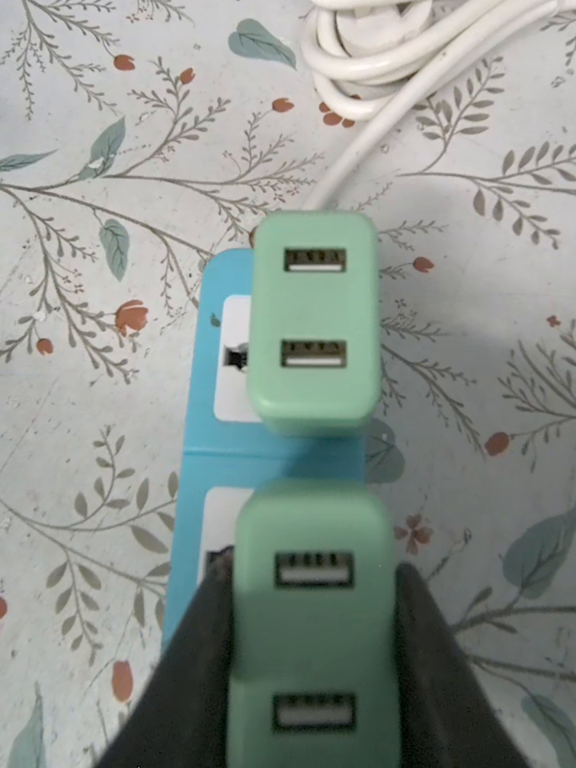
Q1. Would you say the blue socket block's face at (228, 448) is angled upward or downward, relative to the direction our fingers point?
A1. Upward

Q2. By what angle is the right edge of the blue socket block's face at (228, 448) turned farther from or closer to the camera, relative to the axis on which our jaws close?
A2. 3 degrees closer to the camera

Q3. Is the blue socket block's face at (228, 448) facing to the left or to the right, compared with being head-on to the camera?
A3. To the left

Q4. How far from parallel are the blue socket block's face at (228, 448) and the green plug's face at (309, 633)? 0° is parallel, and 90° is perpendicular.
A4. 6 degrees

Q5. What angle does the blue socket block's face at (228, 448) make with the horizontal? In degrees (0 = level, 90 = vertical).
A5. 2 degrees

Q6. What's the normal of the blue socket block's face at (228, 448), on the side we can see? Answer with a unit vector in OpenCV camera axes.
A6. [-0.10, -0.15, -0.98]

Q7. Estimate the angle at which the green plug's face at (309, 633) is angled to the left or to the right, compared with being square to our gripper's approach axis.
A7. 3 degrees to the right

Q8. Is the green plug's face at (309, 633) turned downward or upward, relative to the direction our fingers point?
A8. Upward

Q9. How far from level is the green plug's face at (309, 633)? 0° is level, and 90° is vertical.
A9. 6 degrees

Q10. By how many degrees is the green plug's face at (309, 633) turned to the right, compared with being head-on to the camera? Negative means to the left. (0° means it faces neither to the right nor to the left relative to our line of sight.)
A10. 2

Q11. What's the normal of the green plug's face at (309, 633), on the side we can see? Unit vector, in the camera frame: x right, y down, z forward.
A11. [0.00, -0.09, -1.00]

